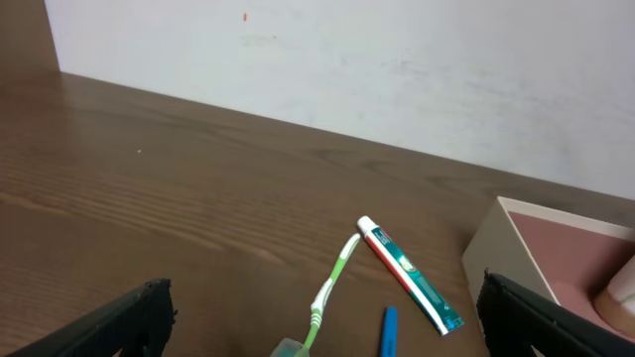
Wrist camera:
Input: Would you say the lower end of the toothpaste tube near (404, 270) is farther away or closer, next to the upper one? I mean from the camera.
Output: Closer
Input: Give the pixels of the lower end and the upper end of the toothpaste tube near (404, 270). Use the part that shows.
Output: (455, 330) and (360, 218)
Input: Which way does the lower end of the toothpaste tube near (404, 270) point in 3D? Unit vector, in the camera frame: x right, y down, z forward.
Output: x=0.49, y=0.60, z=-0.63
